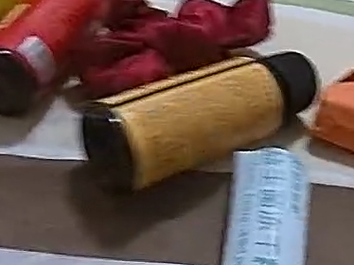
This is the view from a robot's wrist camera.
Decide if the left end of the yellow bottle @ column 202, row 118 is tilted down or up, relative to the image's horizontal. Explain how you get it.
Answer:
Ends: left column 88, row 164; right column 317, row 74
Result: Down.
